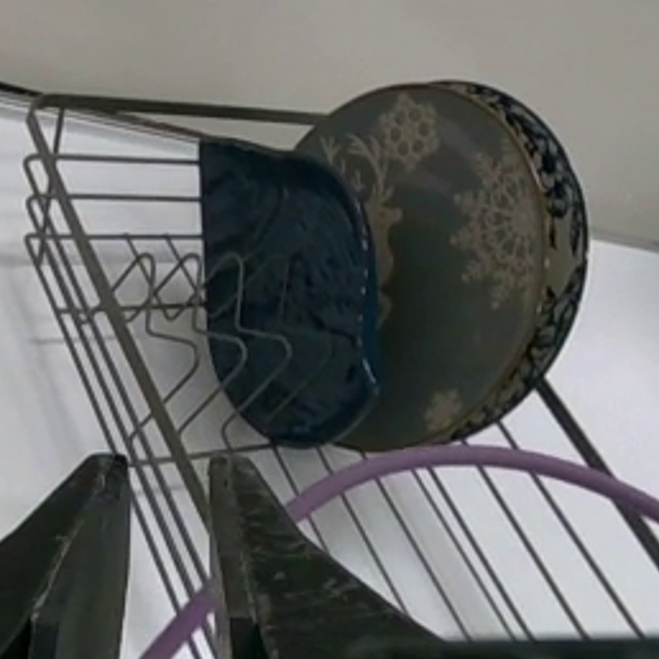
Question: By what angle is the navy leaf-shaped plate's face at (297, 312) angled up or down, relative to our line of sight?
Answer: down by 2°

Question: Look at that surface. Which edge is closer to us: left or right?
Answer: right

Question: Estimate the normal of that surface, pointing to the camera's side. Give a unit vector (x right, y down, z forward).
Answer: [-0.69, 0.04, -0.72]

